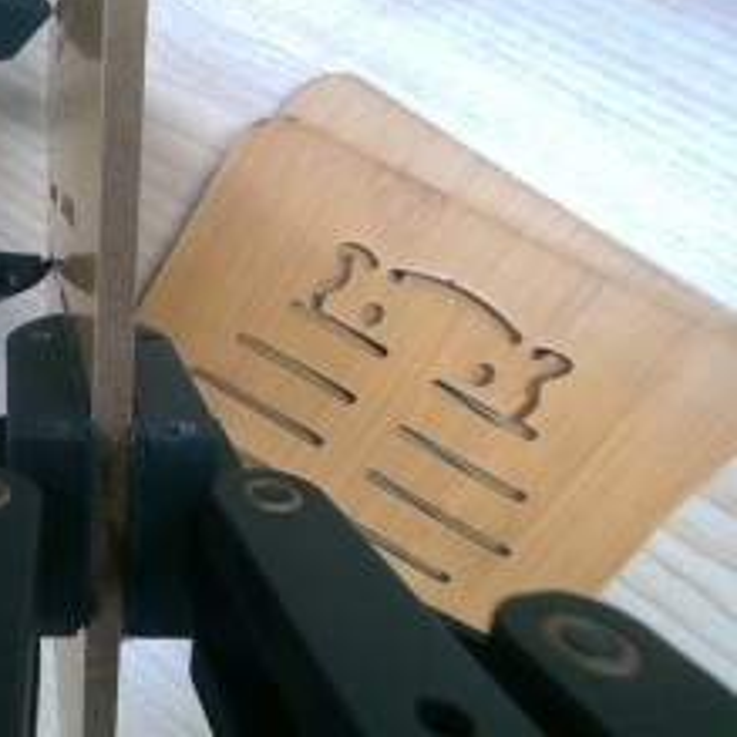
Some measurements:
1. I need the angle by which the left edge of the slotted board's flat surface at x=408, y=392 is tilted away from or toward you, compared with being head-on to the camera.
10 degrees toward me.
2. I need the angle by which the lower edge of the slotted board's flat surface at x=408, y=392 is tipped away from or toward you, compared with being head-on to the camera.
13 degrees away from me.
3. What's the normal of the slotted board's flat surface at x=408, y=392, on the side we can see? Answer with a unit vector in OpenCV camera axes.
x=0.13, y=0.20, z=-0.97
